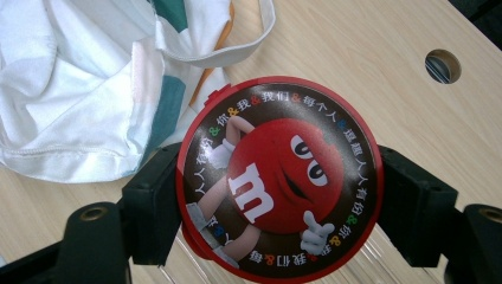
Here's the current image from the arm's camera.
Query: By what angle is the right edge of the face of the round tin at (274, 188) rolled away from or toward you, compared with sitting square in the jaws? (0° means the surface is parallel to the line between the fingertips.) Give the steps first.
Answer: Normal (right, down, forward): [0.04, -0.03, -1.00]
Line between the fingertips: [1.00, 0.01, 0.01]
Result: 2 deg away
